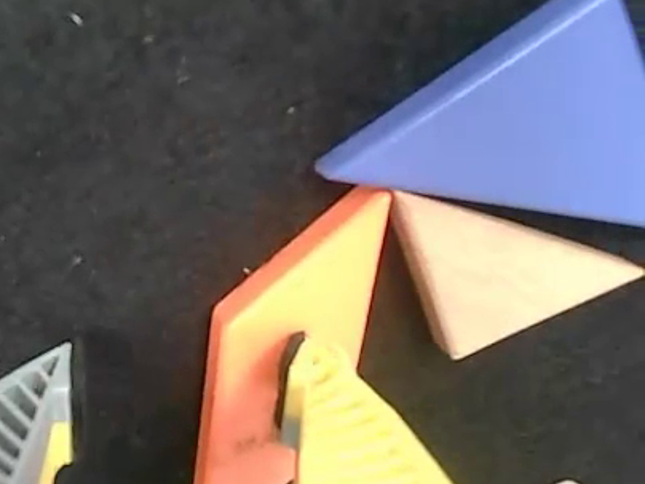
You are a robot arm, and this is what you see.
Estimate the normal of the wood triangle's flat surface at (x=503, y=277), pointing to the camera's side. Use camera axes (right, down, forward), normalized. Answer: (0.27, 0.36, -0.89)
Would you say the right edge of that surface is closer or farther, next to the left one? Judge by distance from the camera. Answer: Farther
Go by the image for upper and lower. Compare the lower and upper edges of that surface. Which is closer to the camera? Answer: Upper
